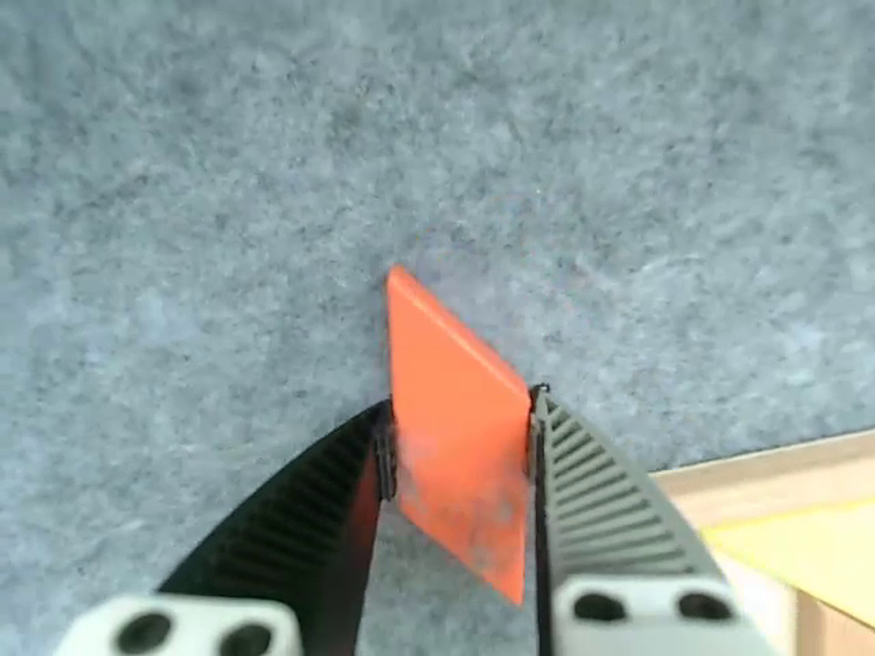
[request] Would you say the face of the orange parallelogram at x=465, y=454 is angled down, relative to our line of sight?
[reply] Yes
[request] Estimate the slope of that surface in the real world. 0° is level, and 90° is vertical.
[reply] 8 degrees
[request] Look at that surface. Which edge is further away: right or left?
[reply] Left
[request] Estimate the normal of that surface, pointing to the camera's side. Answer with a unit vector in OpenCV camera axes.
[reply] (-0.15, 0.44, -0.88)
